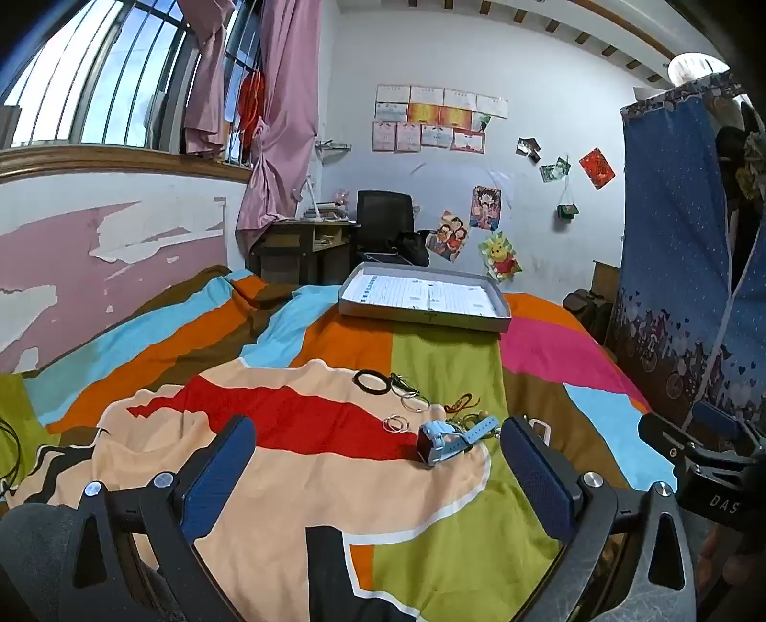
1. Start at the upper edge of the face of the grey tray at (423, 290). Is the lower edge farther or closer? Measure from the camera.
Closer
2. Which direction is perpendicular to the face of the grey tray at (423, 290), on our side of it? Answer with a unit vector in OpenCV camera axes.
(0.05, -0.88, -0.47)
